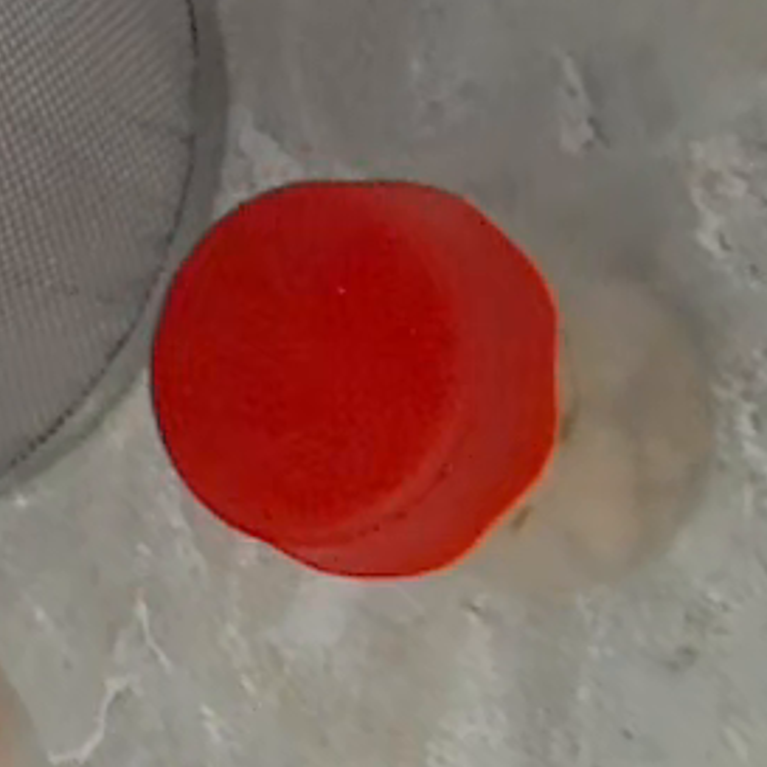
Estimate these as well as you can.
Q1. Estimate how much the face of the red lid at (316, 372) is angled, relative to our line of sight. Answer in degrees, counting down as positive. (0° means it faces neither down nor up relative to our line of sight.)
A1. -4

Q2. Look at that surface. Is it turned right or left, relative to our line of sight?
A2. left

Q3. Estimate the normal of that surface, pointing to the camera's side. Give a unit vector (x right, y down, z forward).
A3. [-0.35, -0.07, -0.94]

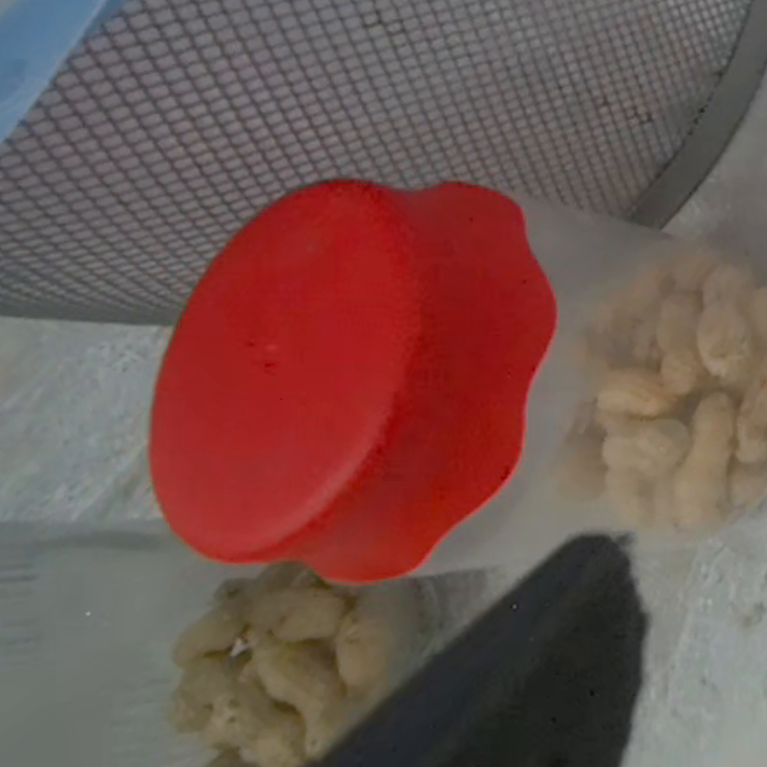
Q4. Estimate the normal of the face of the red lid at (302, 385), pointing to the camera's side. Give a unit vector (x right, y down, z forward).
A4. [-0.72, -0.11, -0.69]

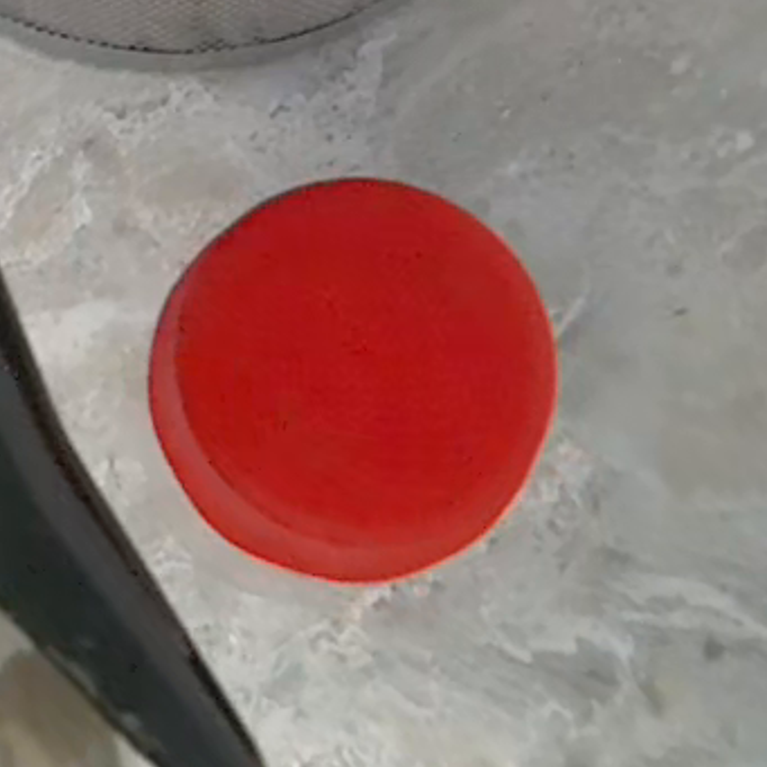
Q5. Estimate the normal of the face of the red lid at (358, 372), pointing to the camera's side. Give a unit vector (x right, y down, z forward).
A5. [0.14, -0.09, -0.99]

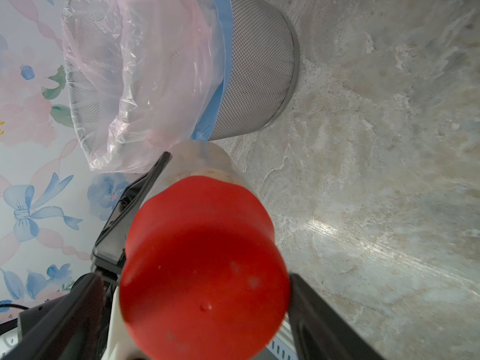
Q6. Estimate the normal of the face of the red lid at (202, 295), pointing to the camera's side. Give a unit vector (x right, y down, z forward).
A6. [0.21, 0.28, -0.94]

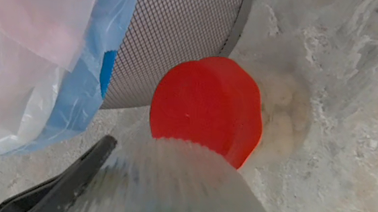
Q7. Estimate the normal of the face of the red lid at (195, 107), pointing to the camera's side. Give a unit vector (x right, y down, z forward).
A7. [-0.52, 0.00, -0.86]

